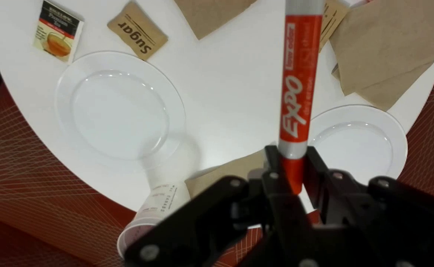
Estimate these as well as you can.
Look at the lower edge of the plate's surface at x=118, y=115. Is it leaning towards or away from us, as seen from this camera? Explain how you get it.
Normal (right, down, forward): (-0.06, 0.41, -0.91)
Result: away
